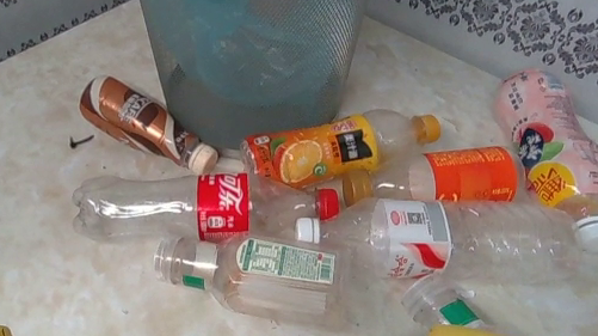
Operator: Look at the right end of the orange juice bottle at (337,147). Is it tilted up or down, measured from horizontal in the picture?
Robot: up
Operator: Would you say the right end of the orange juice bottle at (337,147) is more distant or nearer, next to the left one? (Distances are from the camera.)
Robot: more distant
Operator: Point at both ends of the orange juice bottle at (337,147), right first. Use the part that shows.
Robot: (439,125) and (244,167)
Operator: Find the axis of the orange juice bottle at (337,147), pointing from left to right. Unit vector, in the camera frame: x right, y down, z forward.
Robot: [0.92, -0.20, 0.34]
